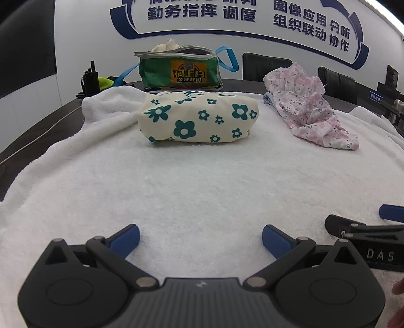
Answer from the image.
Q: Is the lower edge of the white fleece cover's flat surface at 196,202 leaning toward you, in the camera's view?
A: yes
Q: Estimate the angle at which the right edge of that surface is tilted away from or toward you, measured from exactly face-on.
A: 0°
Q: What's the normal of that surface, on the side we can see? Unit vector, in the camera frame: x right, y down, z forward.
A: x=0.02, y=-0.83, z=-0.56
